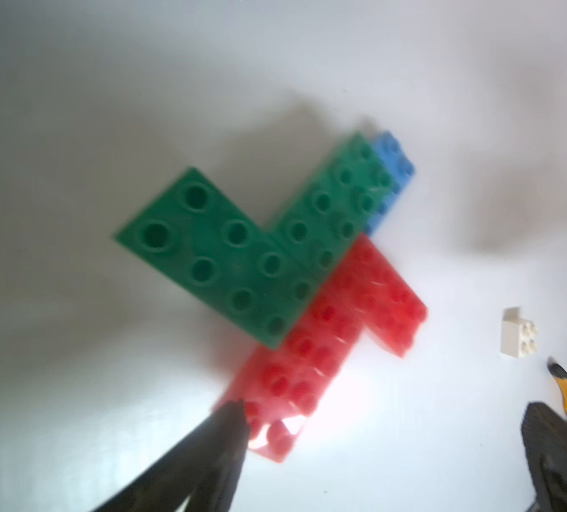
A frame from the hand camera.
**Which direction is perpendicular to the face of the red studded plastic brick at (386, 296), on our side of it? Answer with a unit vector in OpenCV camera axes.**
x=0.32, y=0.02, z=-0.95

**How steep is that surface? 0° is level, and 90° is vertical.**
1°

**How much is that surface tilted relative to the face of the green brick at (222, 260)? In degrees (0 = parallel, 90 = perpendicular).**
2°

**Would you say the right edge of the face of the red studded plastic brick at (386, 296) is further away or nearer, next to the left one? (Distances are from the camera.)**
Further away

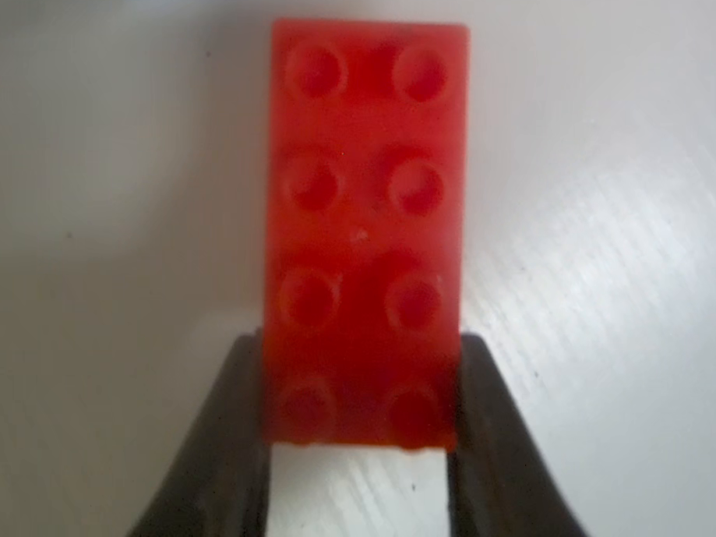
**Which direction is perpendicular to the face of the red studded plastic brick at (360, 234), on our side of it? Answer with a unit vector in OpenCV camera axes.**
x=0.01, y=0.26, z=-0.97

